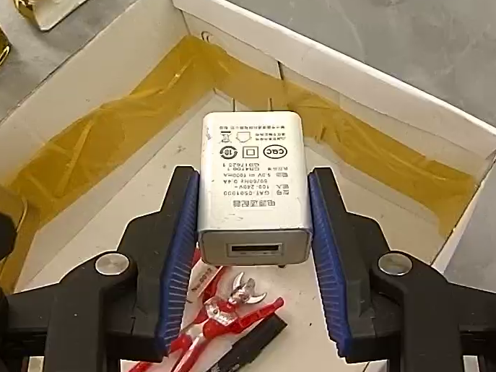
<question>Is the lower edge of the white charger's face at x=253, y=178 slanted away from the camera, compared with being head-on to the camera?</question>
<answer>nope</answer>
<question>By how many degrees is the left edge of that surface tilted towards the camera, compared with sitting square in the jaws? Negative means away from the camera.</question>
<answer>-2</answer>
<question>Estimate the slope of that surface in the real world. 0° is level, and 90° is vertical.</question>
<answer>11°</answer>
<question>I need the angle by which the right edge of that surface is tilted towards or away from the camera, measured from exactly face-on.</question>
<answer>2° towards the camera</answer>
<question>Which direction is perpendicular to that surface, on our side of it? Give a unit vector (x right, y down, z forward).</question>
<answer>[-0.04, -0.53, -0.84]</answer>
